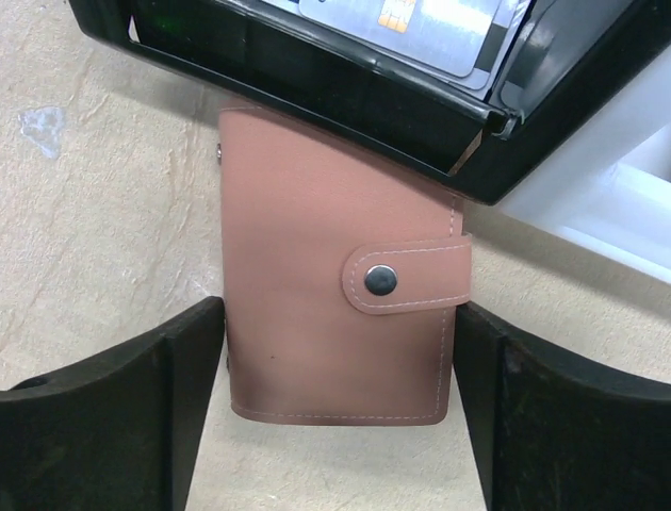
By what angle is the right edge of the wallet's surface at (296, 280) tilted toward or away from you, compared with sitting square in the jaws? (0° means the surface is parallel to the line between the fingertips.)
4 degrees toward me
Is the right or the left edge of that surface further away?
The left edge
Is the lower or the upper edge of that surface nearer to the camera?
The upper edge
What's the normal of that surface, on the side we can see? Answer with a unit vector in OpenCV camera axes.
[-0.07, 0.17, -0.98]
